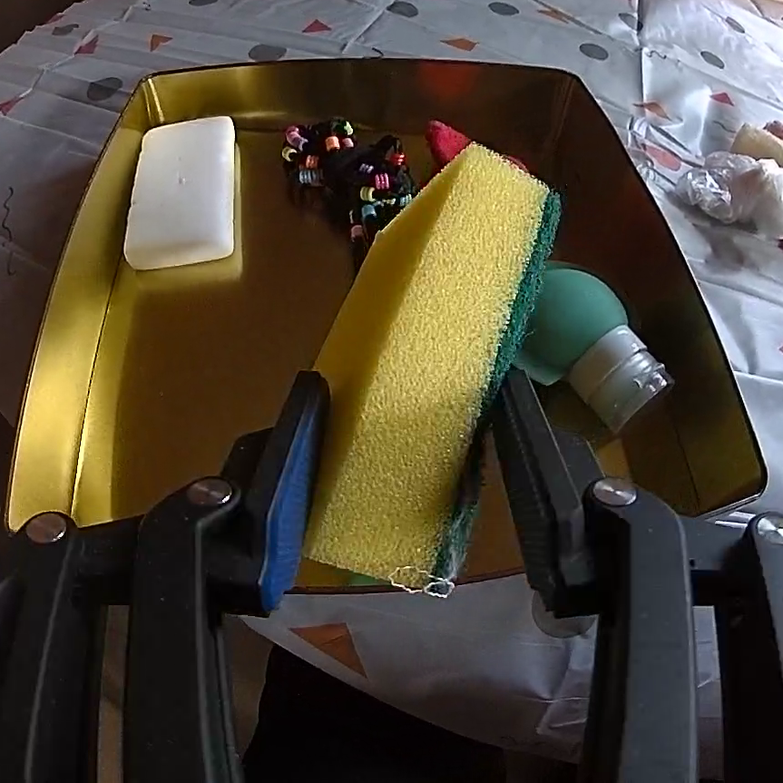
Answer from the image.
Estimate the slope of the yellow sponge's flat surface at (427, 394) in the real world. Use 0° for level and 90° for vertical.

22 degrees

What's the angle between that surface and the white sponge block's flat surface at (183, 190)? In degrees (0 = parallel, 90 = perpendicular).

20 degrees

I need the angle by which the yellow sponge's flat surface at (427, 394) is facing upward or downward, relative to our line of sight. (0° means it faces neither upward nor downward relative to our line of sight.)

9 degrees up

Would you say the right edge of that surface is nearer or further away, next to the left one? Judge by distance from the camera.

Further away

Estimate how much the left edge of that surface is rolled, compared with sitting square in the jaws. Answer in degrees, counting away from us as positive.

-19

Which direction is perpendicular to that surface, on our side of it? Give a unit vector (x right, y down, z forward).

x=0.31, y=-0.15, z=-0.94

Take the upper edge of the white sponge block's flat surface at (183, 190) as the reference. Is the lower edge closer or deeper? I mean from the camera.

Closer

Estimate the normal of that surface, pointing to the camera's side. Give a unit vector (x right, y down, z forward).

x=0.04, y=-0.36, z=-0.93

